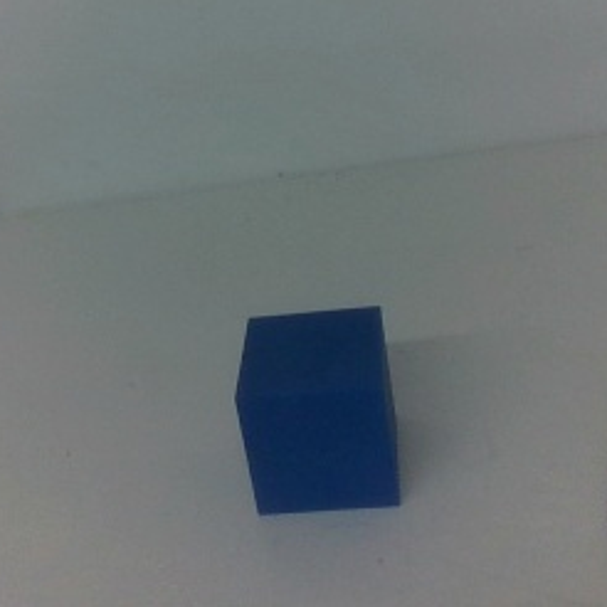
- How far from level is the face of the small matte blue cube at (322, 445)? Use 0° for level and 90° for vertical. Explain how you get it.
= Normal (right, down, forward): [-0.01, 0.56, -0.83]
Up: [-0.14, -0.84, -0.52]
Result: 88°
